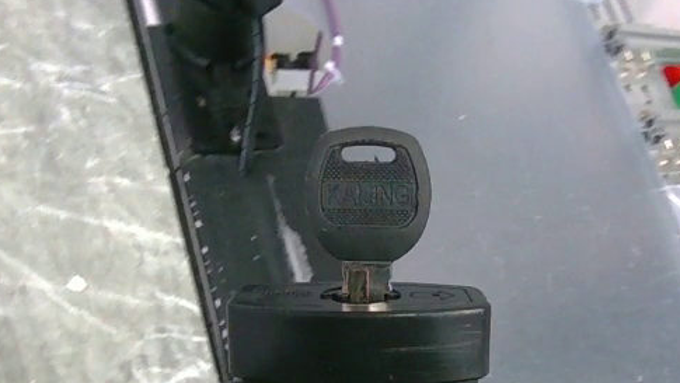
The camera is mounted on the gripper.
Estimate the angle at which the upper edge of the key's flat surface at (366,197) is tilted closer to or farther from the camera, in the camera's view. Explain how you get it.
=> Normal (right, down, forward): [-0.01, -0.07, -1.00]
Result: farther by 4 degrees
